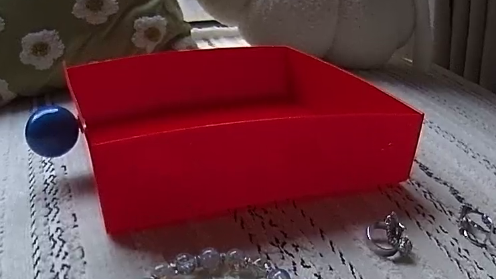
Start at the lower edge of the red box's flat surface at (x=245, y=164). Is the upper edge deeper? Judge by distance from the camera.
no
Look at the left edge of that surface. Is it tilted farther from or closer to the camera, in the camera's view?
closer to the camera
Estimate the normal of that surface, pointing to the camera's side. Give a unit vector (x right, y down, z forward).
(0.42, 0.41, -0.81)
